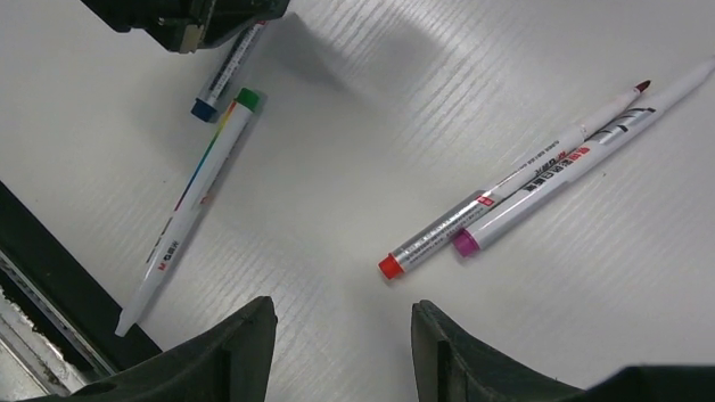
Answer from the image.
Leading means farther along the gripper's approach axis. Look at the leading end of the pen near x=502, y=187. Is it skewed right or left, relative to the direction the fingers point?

right

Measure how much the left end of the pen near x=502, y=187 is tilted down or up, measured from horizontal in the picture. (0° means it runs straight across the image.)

36 degrees down

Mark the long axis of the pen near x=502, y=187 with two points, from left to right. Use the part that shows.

x=383, y=273 and x=649, y=82

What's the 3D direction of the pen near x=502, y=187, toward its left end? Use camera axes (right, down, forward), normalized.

(-0.81, 0.59, 0.01)

